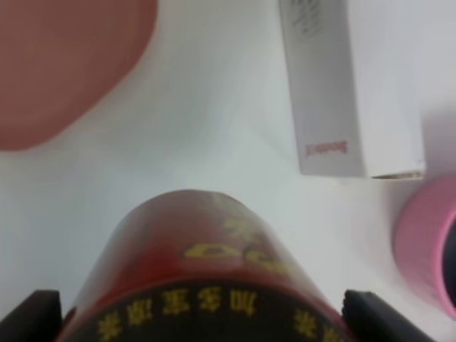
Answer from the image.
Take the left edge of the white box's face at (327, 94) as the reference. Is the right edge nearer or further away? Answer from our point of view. Nearer
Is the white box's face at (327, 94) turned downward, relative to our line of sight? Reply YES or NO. YES
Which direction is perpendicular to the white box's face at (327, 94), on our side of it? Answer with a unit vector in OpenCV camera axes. x=-0.96, y=0.16, z=-0.24
